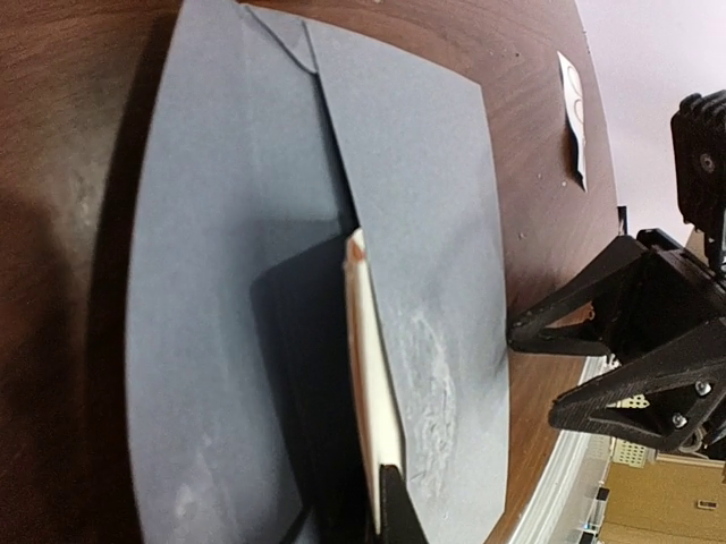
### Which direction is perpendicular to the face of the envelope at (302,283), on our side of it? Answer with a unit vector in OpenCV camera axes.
[0.72, 0.00, -0.70]

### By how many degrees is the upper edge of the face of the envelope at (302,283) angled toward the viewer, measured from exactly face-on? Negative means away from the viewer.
1

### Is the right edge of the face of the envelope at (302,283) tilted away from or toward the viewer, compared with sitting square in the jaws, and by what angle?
away by 48 degrees

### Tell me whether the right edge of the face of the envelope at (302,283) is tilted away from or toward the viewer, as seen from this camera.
away

